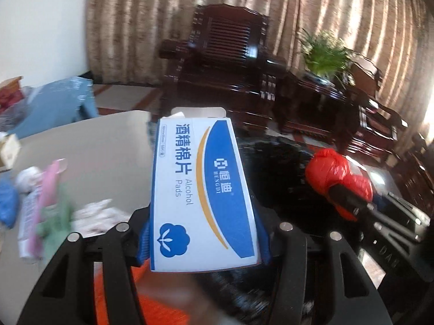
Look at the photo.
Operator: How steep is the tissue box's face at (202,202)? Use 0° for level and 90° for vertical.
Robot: 12°
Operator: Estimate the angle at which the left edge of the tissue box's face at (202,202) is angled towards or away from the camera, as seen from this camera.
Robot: 0°
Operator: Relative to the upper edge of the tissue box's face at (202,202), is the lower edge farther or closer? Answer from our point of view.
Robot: closer
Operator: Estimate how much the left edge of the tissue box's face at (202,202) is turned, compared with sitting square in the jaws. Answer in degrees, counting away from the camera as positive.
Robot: 0
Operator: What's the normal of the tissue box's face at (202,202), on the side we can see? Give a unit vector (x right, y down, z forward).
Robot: [0.06, -0.57, -0.82]
